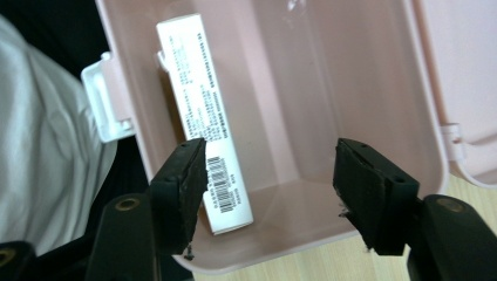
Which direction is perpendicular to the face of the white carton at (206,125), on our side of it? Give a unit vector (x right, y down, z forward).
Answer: x=0.05, y=0.04, z=-1.00
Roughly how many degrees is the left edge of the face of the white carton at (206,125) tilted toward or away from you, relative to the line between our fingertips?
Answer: Toward by 3°.
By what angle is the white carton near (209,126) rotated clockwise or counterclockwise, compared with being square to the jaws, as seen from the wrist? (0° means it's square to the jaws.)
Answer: CCW by 17°.
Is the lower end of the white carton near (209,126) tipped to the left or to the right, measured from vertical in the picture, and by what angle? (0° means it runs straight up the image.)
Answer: Right by 17°.
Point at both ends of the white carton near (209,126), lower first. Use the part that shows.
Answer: (240,228) and (176,17)
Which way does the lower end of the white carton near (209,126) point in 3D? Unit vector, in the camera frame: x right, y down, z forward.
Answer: x=0.28, y=0.96, z=0.05
